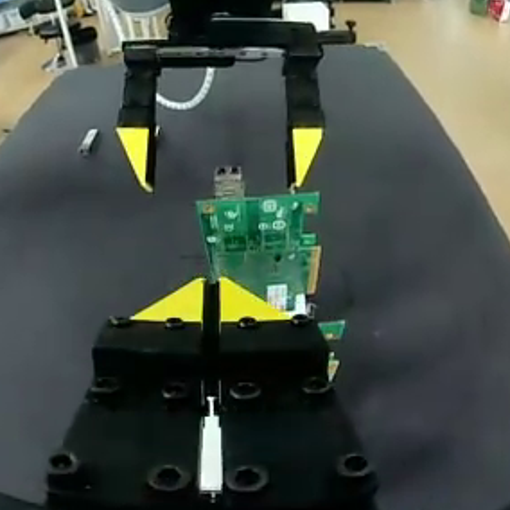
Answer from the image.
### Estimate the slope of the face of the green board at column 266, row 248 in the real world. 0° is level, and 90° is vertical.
90 degrees

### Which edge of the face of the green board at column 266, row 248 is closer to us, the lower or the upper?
the upper edge

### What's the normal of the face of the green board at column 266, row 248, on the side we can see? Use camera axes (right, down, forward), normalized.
[0.06, 0.79, -0.61]

